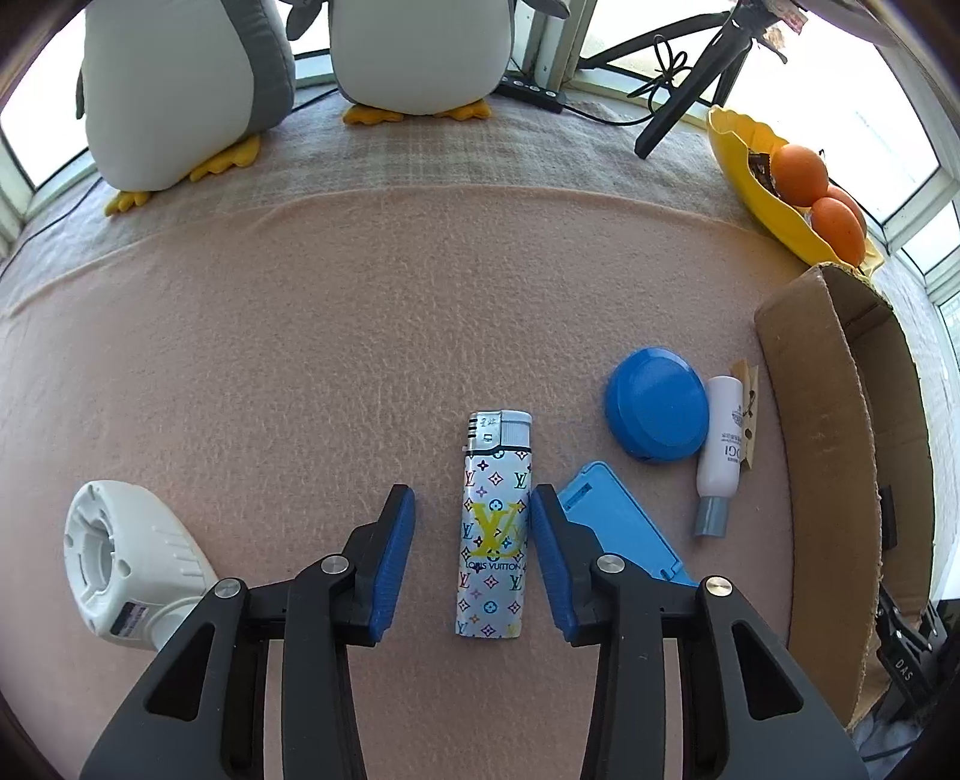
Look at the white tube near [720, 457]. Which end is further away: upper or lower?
upper
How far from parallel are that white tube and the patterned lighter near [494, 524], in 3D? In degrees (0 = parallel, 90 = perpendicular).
12 deg
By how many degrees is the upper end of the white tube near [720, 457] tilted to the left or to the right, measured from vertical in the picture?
8 deg right
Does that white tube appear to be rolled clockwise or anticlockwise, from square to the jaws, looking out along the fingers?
clockwise
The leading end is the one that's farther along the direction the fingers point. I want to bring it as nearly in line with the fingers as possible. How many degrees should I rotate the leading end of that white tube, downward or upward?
turn it 62 deg down
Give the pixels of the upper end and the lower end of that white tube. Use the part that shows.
[728, 376] and [705, 537]
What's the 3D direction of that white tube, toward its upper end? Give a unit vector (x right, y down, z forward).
[0.27, -0.93, 0.25]
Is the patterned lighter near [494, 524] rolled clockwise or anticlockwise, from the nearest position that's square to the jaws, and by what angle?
4 deg clockwise
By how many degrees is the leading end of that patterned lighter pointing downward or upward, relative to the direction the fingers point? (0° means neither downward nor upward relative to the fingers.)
61 deg up
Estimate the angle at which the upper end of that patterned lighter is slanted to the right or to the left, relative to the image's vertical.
4 deg right
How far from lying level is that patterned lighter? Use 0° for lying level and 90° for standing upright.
5 deg
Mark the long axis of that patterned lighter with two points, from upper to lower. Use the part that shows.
[501, 409] and [485, 638]
